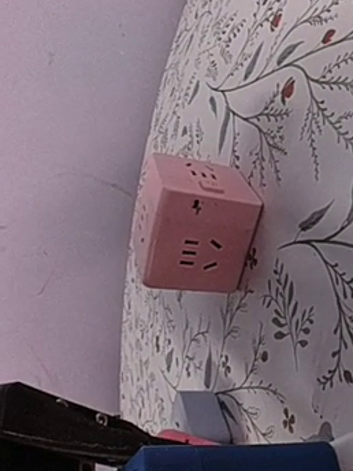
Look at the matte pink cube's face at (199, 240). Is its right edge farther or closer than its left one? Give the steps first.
Normal (right, down, forward): (0.16, 0.47, -0.87)
Result: Farther.
